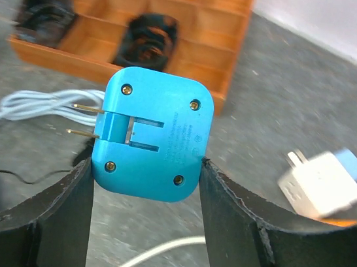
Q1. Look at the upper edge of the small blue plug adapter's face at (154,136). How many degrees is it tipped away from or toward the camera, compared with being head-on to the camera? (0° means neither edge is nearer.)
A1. 0 degrees.

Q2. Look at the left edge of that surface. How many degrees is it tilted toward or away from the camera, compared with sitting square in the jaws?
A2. Toward by 5 degrees.

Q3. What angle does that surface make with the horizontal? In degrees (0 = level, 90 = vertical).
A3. 29 degrees.

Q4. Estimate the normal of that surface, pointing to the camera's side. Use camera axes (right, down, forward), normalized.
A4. [0.19, -0.01, -0.98]

